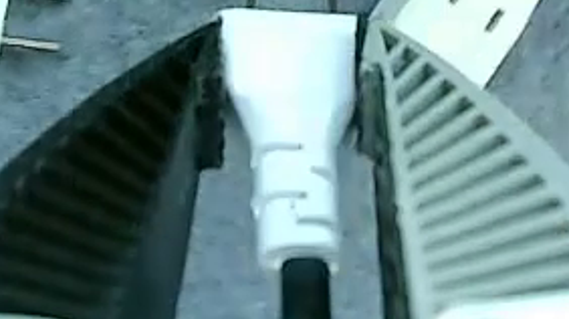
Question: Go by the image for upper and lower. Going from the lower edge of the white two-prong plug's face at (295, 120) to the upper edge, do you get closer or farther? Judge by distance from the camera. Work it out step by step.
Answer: Normal (right, down, forward): [0.00, -0.53, -0.85]
Result: farther

